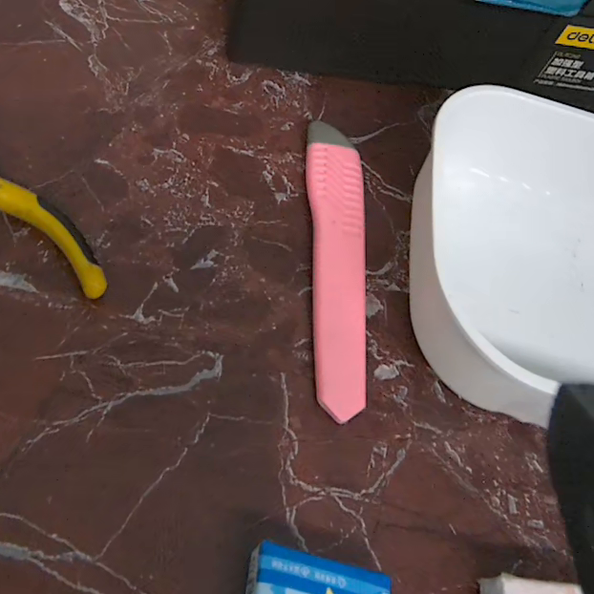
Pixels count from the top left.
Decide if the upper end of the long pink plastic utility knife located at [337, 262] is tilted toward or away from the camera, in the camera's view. away from the camera
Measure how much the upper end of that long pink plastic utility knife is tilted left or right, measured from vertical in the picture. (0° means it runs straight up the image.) 2° left
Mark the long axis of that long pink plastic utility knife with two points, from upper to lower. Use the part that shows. [331, 121] and [344, 422]
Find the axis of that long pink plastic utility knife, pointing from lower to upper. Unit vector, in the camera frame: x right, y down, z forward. [0.01, -0.94, 0.35]
